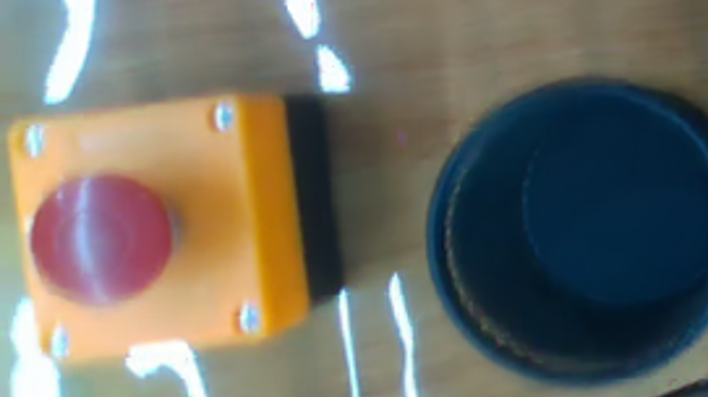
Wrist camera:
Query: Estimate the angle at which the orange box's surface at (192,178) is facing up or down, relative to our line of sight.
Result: down by 2 deg
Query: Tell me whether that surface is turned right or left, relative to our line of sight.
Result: left
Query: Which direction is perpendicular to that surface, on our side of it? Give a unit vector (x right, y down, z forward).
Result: (-0.28, 0.06, -0.96)
